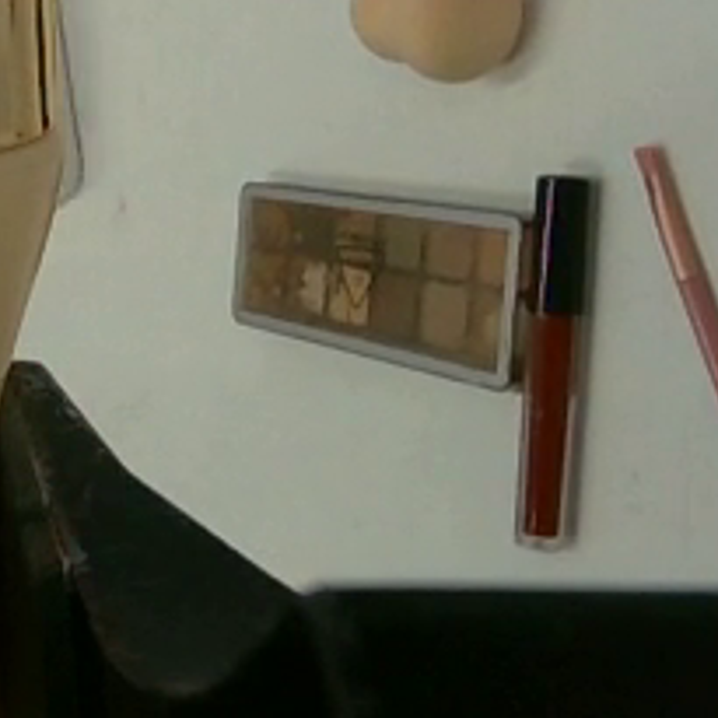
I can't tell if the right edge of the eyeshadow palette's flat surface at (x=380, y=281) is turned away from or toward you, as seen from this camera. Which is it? Toward
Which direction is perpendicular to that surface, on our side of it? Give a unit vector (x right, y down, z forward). [-0.73, 0.06, -0.68]
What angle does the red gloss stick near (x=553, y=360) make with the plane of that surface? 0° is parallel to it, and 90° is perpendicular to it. 1°
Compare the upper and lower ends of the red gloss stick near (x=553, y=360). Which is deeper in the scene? The lower end
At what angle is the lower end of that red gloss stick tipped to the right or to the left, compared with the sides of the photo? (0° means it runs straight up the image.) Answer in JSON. {"direction": "left", "degrees": 5}
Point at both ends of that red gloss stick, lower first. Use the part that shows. (x=537, y=547) and (x=569, y=176)
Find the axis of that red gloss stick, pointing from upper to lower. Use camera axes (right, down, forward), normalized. [-0.09, 0.98, 0.16]
